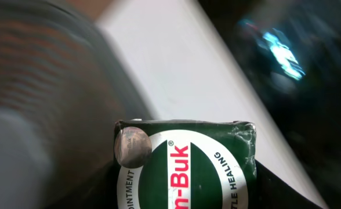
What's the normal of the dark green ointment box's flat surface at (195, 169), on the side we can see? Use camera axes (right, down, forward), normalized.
[-0.15, -0.08, -0.99]

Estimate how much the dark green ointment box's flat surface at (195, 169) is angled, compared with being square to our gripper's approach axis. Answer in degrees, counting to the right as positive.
-7

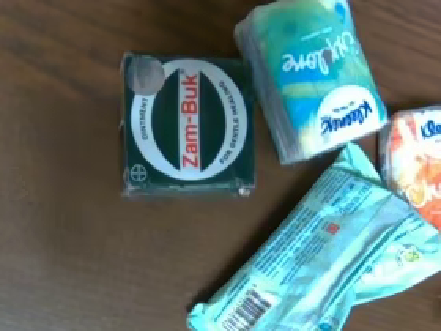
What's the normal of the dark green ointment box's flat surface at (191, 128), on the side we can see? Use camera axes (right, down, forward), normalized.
[0.26, -0.17, -0.95]

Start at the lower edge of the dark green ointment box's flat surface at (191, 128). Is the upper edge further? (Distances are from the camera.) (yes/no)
yes

